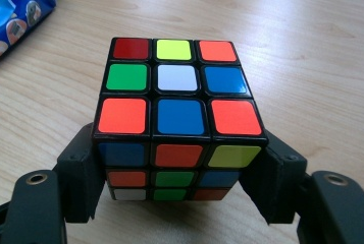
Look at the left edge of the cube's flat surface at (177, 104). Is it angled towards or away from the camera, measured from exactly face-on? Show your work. Normal (right, down, forward): [0.16, -0.55, -0.82]
Result: Towards
